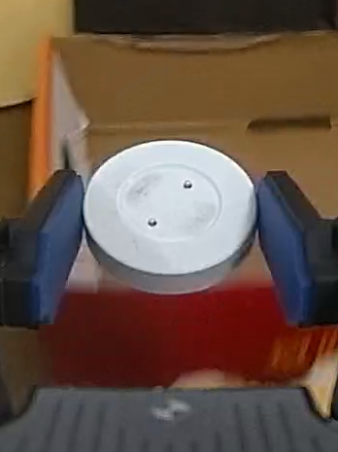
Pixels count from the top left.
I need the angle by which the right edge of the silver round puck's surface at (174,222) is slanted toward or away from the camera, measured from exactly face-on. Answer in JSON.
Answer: {"direction": "away", "degrees": 1}
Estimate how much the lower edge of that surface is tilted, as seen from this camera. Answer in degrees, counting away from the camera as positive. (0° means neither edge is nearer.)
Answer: -33
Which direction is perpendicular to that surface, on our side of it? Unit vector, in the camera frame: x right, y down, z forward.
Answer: (0.01, -0.53, -0.85)
